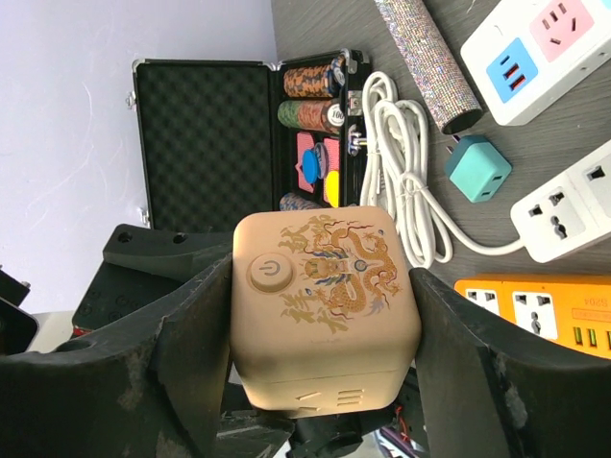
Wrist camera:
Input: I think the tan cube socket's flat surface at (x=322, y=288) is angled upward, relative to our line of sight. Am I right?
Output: Yes.
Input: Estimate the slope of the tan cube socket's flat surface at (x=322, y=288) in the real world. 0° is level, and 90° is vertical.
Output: 73°.
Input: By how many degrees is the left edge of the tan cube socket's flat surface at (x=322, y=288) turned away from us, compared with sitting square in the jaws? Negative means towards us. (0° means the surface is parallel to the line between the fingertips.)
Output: 0
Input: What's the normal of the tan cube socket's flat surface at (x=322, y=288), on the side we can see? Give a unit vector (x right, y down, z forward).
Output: (-0.05, -0.61, -0.79)
